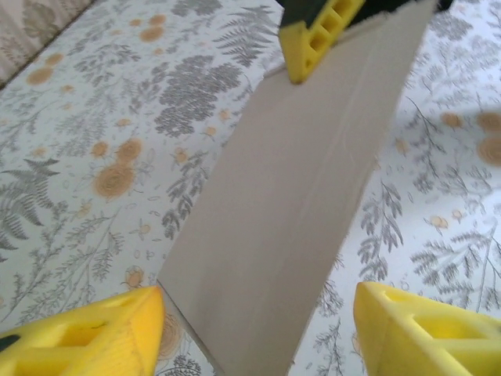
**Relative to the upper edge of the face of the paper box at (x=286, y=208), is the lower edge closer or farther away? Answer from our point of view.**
Closer.

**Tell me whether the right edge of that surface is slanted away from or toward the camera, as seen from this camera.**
Toward.

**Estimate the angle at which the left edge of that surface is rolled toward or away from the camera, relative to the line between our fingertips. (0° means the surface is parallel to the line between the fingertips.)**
46° away.

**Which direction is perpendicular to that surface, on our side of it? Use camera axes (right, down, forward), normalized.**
(-0.73, -0.47, -0.49)

